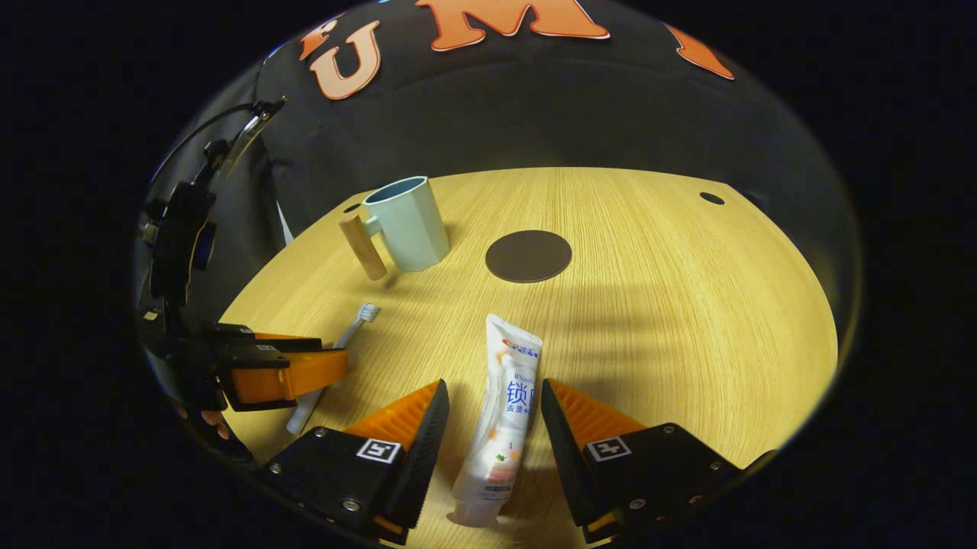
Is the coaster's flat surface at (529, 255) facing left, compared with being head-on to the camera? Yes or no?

yes

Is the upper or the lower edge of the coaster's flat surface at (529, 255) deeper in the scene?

the upper edge

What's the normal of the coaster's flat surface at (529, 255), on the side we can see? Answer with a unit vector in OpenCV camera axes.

x=-0.22, y=-0.70, z=-0.68

